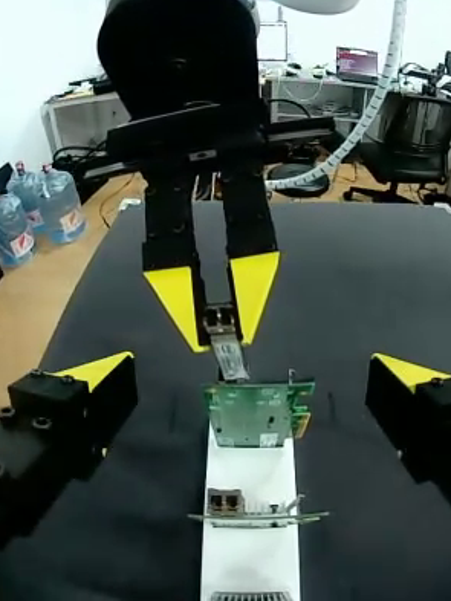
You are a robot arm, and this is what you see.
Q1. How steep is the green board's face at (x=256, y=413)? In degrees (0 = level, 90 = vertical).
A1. 90°

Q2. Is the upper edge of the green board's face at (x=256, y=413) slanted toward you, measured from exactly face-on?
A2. Yes

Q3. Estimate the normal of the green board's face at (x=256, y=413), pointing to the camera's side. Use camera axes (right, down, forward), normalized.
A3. x=-0.06, y=0.74, z=-0.67

